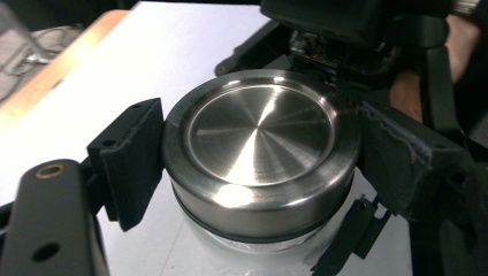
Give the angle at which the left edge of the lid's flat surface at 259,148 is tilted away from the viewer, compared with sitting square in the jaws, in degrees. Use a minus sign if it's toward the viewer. 4
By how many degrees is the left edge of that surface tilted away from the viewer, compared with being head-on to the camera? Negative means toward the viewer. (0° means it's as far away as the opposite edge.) 2
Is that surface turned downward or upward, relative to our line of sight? Up.
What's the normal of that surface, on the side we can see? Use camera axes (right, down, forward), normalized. (-0.08, -0.62, -0.78)
